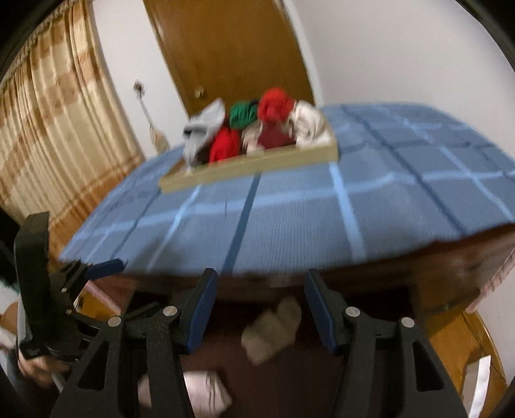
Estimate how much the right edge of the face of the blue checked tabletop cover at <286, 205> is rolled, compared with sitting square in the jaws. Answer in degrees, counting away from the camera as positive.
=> -17
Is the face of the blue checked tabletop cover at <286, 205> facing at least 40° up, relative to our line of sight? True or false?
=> true
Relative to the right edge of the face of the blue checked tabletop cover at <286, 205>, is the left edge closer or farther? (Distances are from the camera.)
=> farther
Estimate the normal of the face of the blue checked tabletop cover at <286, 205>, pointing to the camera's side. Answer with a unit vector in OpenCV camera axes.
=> (-0.29, -0.77, -0.57)
